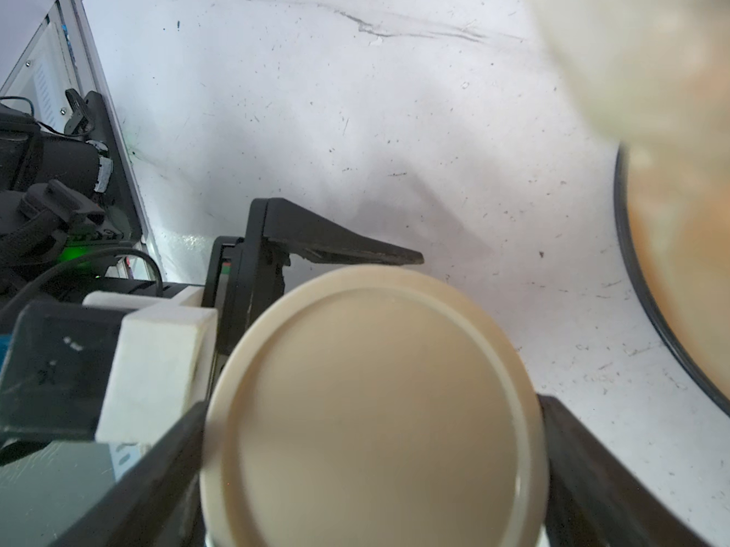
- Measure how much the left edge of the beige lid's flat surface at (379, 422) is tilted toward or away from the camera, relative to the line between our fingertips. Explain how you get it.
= Normal (right, down, forward): [-0.08, 0.06, -0.99]
Line between the fingertips: [1.00, 0.01, -0.02]
Result: 3° away
